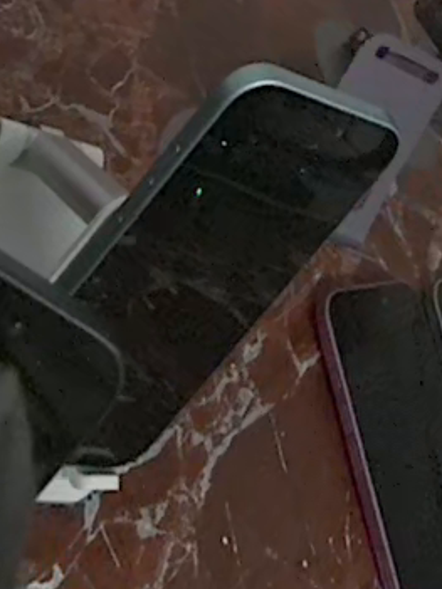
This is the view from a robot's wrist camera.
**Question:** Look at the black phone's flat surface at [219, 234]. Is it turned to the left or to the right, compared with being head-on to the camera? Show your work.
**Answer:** Normal (right, down, forward): (0.32, 0.77, -0.56)
Result: to the right

